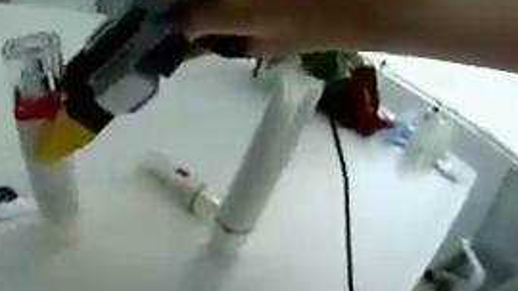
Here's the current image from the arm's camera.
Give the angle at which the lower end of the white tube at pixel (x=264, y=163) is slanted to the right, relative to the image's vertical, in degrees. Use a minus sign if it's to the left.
-26

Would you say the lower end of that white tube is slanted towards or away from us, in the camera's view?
Away from us

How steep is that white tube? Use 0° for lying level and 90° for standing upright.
88 degrees

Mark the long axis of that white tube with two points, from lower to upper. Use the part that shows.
(x=219, y=251) and (x=306, y=73)

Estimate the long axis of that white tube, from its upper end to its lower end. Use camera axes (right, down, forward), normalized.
x=-0.41, y=0.86, z=0.30

